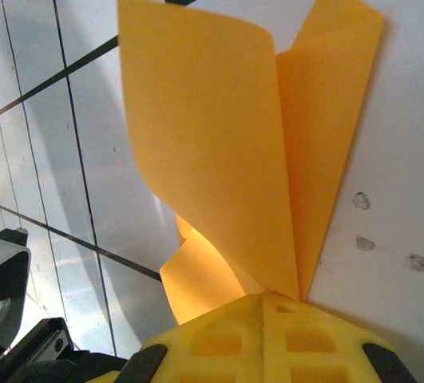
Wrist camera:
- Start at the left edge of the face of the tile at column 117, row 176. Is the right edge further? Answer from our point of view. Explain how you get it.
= Normal (right, down, forward): [-0.76, 0.17, -0.63]
Result: no
